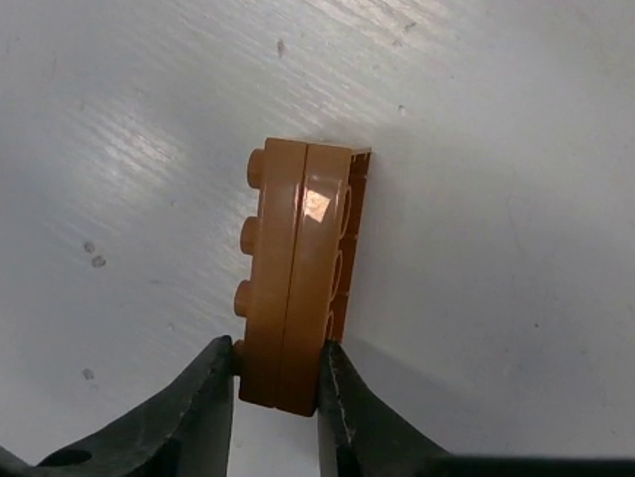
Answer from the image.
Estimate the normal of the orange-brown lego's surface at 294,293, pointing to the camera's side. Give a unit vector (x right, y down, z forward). [-0.18, 0.10, -0.98]
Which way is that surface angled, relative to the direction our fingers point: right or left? left
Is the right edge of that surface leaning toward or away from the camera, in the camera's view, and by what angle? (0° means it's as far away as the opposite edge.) toward the camera by 13 deg
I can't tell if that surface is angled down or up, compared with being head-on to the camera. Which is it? down
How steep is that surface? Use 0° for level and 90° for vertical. 3 deg
